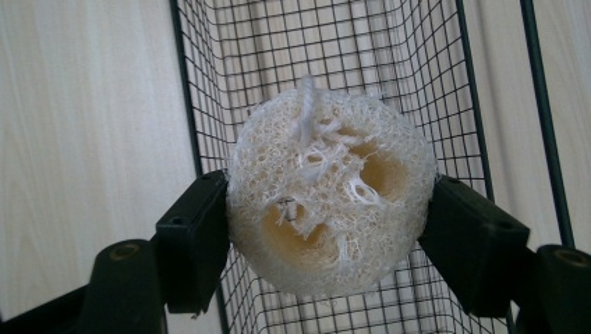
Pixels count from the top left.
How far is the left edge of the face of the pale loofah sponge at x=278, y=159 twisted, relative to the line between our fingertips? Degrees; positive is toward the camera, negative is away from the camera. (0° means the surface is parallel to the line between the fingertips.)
1
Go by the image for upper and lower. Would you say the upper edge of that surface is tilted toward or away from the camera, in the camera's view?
Toward the camera
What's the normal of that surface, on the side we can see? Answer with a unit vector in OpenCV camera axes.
(0.03, 0.23, -0.97)
